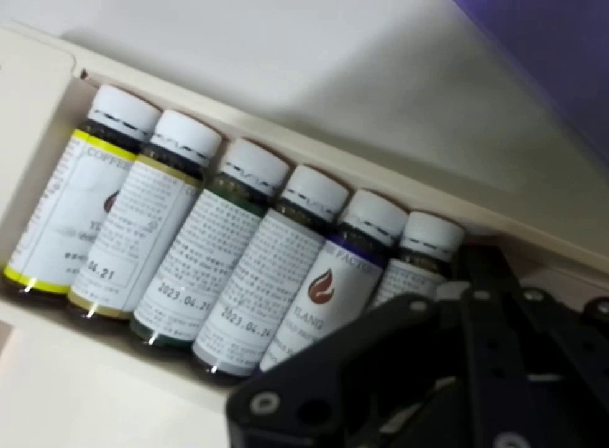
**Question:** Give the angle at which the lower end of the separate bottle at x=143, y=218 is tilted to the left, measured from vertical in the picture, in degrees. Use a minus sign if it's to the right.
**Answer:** 26

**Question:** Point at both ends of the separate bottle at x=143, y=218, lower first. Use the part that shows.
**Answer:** x=91, y=328 and x=192, y=118

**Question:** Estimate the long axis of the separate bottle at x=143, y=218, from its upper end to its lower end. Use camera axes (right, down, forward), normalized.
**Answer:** x=-0.40, y=0.92, z=-0.02

